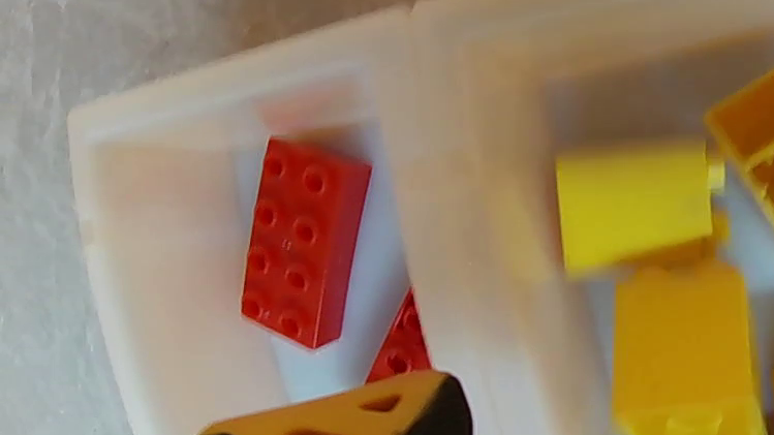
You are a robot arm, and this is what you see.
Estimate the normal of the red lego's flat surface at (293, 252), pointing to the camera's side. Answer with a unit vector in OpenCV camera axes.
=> x=-0.36, y=0.10, z=-0.93
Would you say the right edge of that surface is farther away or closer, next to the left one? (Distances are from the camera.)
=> Closer.
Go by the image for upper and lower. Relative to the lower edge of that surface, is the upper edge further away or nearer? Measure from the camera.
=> Nearer.
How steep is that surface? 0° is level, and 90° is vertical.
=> 4°.
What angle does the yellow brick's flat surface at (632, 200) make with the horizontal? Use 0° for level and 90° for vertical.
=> 3°.
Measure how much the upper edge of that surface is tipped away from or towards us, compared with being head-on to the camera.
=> 5° towards us.
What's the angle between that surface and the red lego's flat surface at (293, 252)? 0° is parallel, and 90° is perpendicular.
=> 2°.
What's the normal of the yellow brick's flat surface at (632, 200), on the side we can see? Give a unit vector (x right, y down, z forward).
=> x=-0.39, y=0.11, z=-0.92
